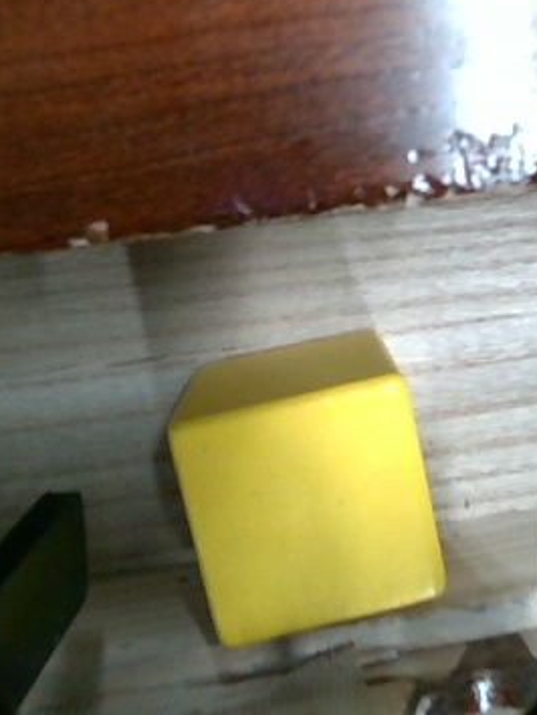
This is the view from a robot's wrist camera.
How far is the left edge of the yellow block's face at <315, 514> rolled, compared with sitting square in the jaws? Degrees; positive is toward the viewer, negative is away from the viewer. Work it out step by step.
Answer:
Normal (right, down, forward): x=-0.03, y=0.20, z=-0.98
Line between the fingertips: x=0.99, y=0.00, z=-0.12
Result: 6
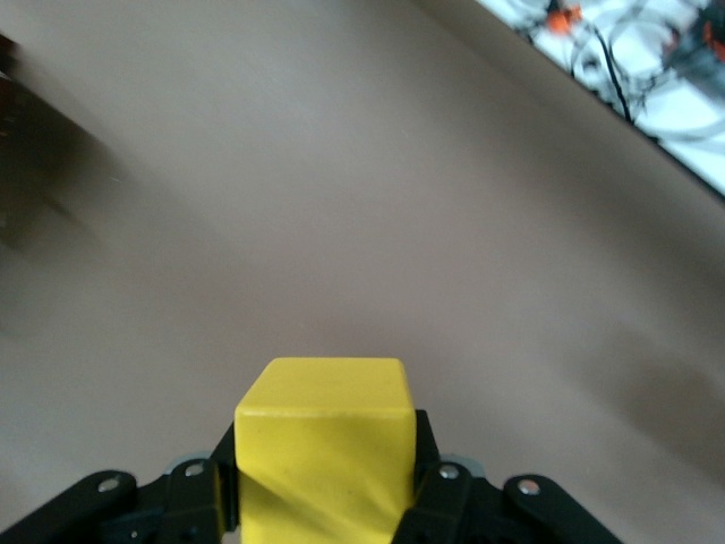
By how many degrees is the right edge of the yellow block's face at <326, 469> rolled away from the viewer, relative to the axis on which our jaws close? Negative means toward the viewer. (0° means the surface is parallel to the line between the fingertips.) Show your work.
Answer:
Normal (right, down, forward): x=-0.02, y=0.06, z=-1.00
Line between the fingertips: x=1.00, y=-0.01, z=0.00
Result: -2
